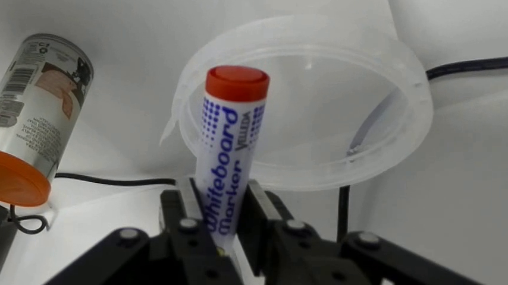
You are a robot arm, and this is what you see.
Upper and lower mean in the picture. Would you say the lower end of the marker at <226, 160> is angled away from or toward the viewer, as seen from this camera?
Away from the viewer
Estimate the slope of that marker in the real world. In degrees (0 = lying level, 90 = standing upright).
23 degrees
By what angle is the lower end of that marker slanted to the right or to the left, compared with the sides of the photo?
To the left by 7 degrees
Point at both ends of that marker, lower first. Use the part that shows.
<216, 252> and <237, 66>
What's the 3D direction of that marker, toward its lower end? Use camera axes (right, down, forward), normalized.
(-0.12, 0.85, 0.52)
